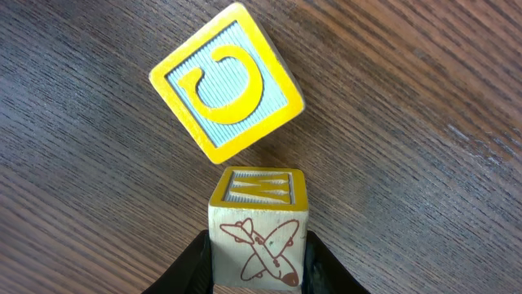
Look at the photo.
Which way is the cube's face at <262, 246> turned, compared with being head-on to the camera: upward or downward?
down
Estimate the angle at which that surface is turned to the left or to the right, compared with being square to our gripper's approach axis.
left by 5 degrees
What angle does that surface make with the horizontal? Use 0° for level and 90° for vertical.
3 degrees
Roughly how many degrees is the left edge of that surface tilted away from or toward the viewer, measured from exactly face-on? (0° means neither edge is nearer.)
away by 6 degrees
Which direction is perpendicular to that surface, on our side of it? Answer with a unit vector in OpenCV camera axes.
[-0.09, 0.30, -0.95]
